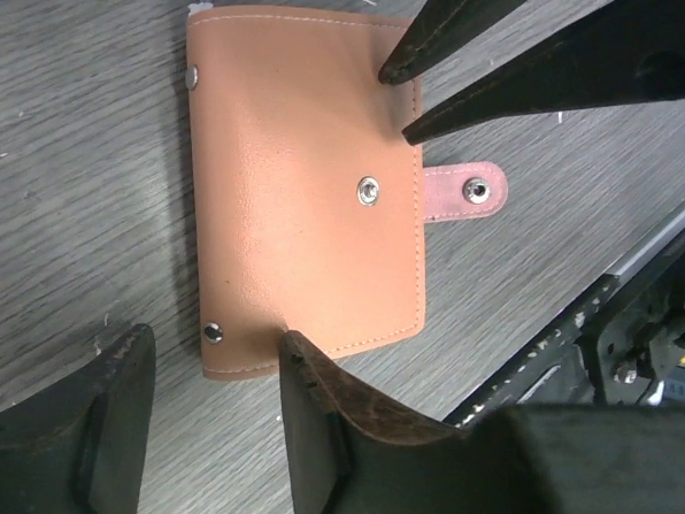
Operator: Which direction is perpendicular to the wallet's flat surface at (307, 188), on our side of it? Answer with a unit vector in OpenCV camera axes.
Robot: (0.58, 0.12, -0.80)
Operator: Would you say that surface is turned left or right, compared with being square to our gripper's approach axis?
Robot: Right
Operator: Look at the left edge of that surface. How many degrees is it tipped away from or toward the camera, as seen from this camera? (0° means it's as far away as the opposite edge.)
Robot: Toward by 32°
